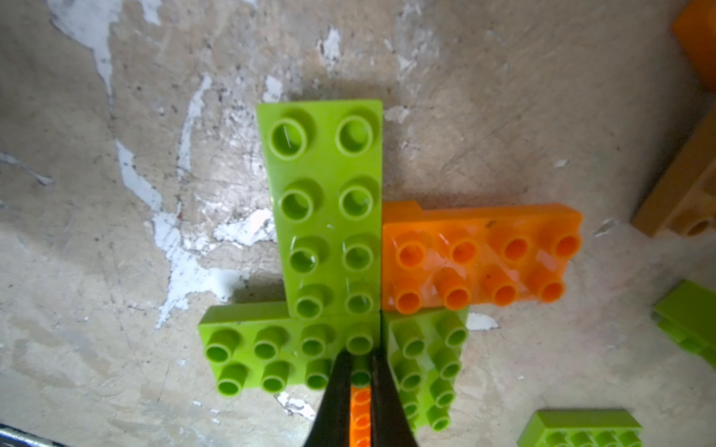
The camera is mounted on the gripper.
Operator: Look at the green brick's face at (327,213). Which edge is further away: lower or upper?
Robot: lower
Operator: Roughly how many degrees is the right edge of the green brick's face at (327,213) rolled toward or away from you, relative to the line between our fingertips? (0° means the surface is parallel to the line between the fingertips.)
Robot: 5° away
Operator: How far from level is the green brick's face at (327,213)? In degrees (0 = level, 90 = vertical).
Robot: 1°
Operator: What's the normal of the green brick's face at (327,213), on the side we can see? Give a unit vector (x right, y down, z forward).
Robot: [0.09, 0.39, -0.92]
